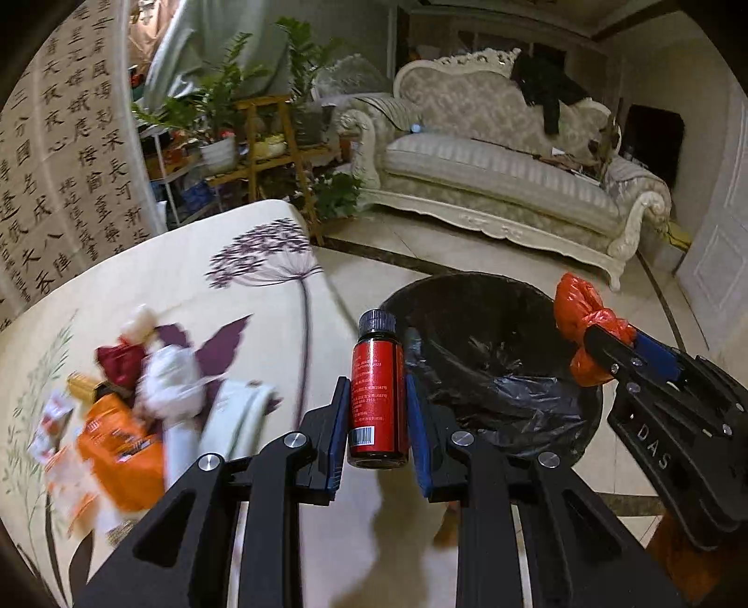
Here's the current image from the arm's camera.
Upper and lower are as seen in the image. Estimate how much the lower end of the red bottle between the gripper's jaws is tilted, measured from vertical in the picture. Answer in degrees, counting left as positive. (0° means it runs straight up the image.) -1
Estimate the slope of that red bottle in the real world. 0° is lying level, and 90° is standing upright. 6°.
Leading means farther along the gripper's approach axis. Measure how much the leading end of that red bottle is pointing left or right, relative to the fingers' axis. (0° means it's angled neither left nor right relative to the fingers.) 0°.
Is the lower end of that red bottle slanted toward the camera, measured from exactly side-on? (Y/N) Y
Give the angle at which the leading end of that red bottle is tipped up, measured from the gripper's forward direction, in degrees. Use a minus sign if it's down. 36
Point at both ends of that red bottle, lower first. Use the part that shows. (379, 469) and (378, 308)
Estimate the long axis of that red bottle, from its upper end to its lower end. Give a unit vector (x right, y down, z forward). x=0.00, y=0.76, z=-0.65
